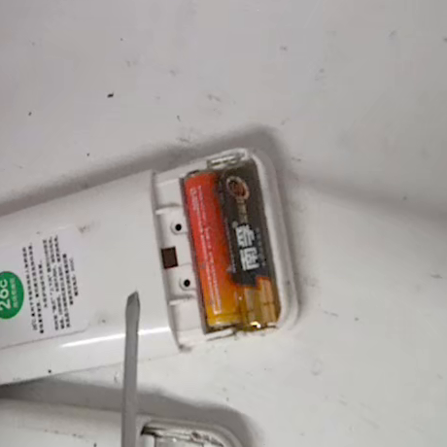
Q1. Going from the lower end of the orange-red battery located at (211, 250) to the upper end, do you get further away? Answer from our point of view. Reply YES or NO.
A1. YES

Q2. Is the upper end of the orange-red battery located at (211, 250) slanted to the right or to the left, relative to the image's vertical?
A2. To the left.

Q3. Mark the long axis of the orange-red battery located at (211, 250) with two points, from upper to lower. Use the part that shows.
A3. (198, 172) and (223, 328)

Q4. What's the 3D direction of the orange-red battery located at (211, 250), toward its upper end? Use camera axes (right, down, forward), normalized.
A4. [-0.18, -0.97, 0.19]

